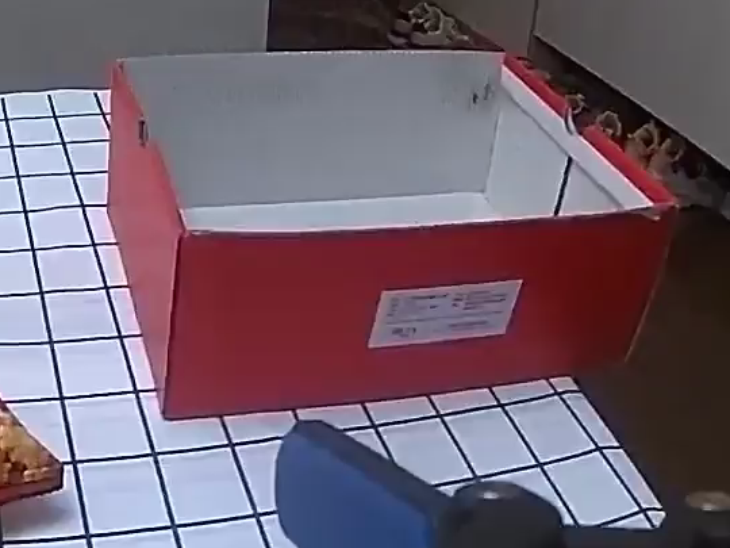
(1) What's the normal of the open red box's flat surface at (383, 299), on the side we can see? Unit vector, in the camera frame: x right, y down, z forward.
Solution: [0.32, 0.58, -0.75]
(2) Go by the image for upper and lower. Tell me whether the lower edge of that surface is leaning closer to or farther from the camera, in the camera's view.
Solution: farther
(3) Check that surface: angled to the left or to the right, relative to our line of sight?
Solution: right
